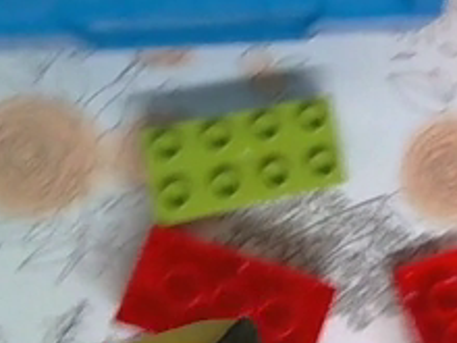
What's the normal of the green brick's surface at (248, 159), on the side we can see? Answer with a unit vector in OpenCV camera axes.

(0.01, -0.03, -1.00)

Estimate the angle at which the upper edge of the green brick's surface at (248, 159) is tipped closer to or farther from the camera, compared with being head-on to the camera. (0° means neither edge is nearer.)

Farther by 2°

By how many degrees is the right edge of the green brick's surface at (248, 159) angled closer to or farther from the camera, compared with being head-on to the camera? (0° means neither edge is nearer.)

Farther by 2°

